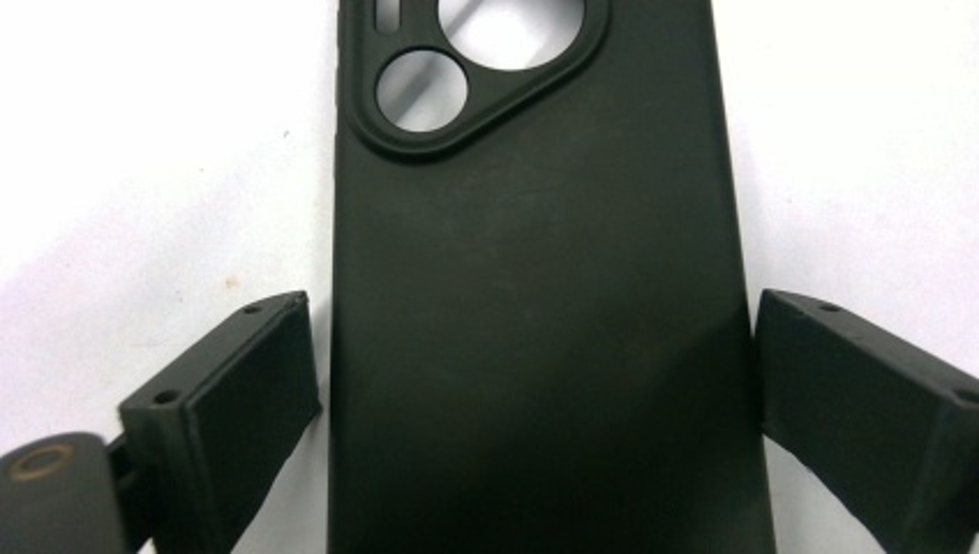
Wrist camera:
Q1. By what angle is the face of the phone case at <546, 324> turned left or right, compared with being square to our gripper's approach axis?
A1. left by 1 degree

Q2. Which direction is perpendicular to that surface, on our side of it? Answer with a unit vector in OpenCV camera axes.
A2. x=-0.01, y=-0.13, z=-0.99

